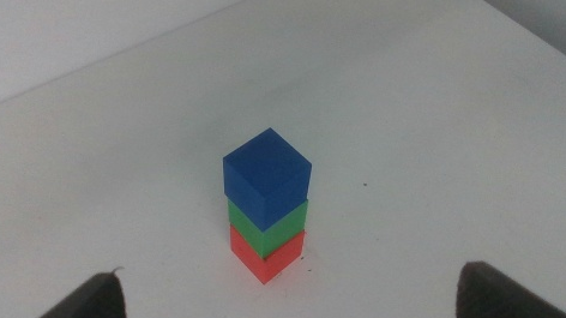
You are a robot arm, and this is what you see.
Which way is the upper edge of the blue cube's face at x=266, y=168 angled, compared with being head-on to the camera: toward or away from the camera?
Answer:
away from the camera
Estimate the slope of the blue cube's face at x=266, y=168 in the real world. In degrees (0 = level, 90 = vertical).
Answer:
3 degrees
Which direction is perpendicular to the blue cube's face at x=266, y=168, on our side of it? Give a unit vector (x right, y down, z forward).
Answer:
[-0.02, -0.61, -0.79]
